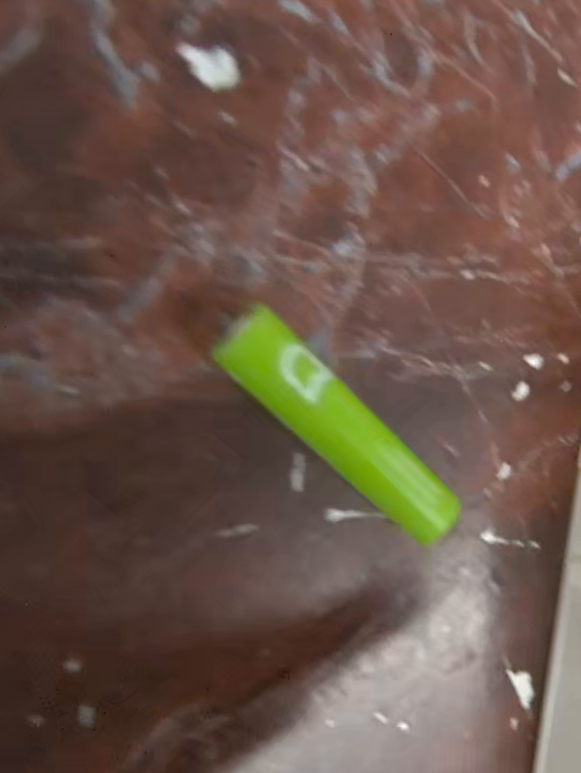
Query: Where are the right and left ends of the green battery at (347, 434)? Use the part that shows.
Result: (447, 531) and (235, 326)
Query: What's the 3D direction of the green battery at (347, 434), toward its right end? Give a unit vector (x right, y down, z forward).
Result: (0.71, 0.68, 0.20)
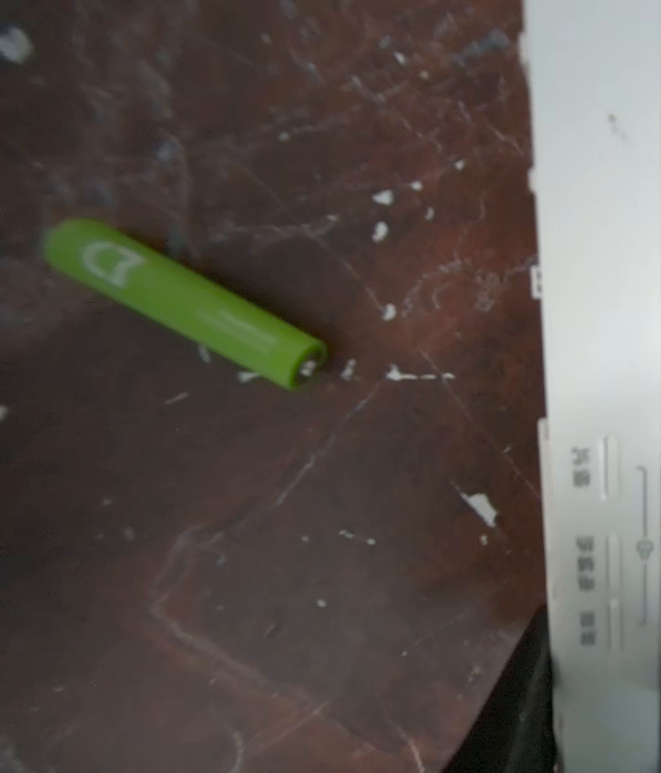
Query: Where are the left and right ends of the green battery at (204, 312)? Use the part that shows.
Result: (54, 226) and (313, 375)
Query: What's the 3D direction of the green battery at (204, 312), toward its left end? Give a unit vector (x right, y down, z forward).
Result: (-0.79, -0.51, 0.33)
